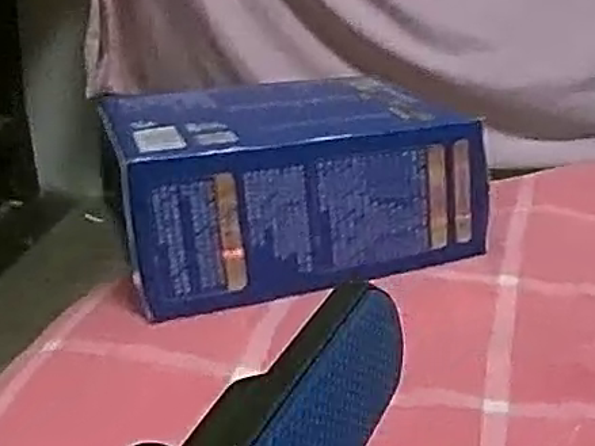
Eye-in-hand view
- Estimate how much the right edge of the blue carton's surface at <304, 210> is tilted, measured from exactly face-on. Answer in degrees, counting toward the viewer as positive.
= -19
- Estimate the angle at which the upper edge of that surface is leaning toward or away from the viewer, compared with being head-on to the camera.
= 16° toward
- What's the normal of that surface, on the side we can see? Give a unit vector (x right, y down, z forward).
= [0.31, 0.27, -0.91]
